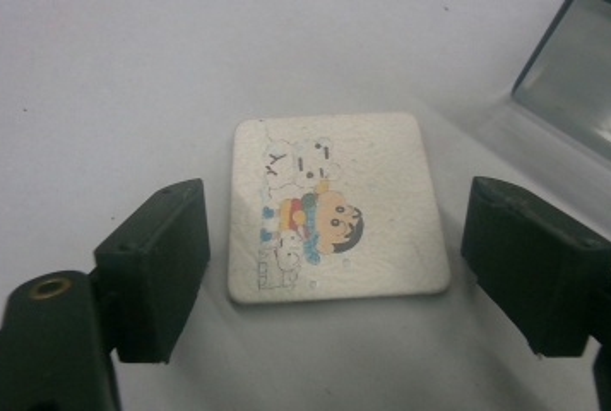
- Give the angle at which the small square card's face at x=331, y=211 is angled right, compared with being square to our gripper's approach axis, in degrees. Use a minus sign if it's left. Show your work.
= Normal (right, down, forward): x=-0.02, y=-0.42, z=-0.91
Fingers: x=0.00, y=-0.31, z=0.95
Result: -2
